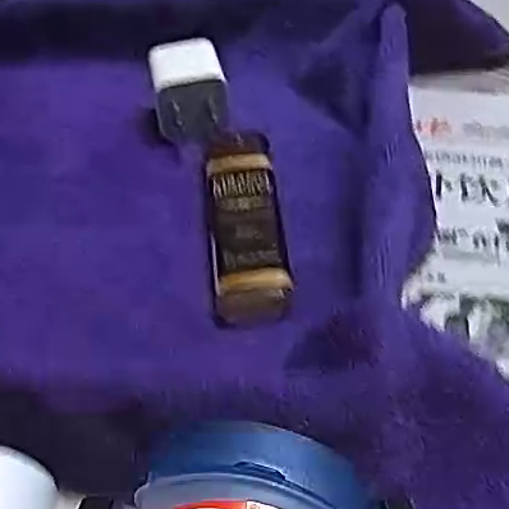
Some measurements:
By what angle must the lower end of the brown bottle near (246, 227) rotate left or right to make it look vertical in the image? turn it left by 4°
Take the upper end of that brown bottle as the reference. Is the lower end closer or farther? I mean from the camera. closer
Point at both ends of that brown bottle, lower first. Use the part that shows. (253, 323) and (239, 131)
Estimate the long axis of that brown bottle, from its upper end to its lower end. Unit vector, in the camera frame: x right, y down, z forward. [0.06, 0.70, -0.71]
